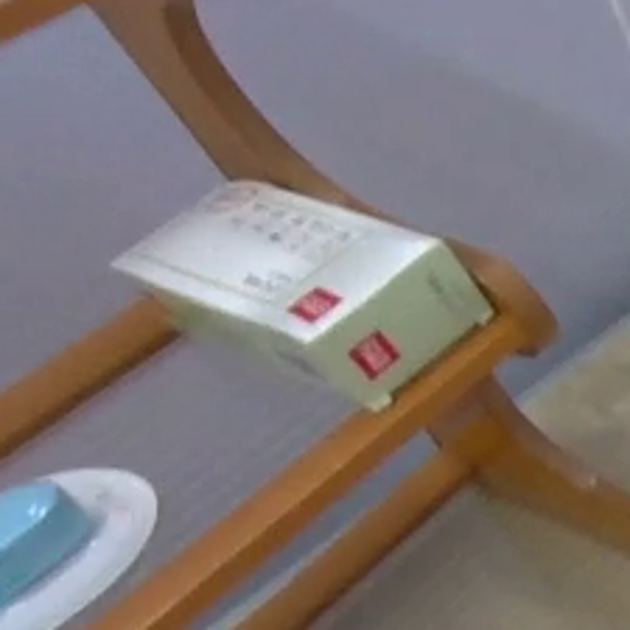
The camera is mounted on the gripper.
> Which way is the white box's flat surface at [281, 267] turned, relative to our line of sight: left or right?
left
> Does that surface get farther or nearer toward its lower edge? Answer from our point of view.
nearer
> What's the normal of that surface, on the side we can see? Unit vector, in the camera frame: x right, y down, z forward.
[-0.50, -0.71, -0.50]
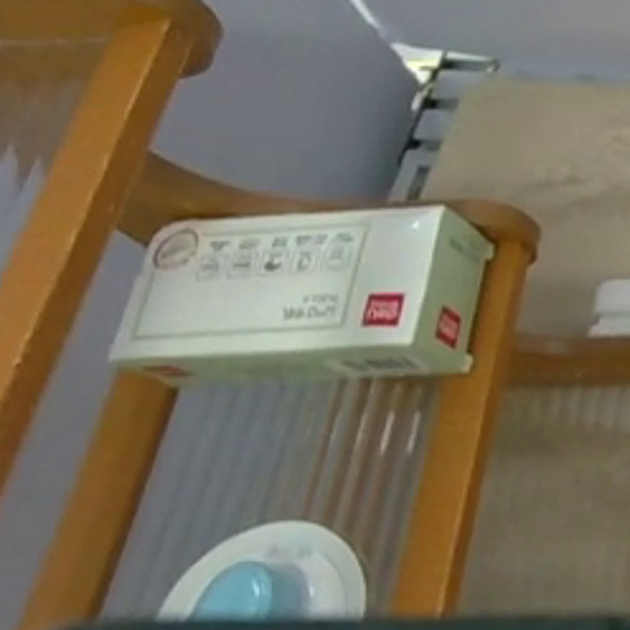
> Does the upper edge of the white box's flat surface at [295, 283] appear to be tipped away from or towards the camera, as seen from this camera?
away from the camera
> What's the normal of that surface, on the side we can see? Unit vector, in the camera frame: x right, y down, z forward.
[-0.55, -0.39, -0.74]
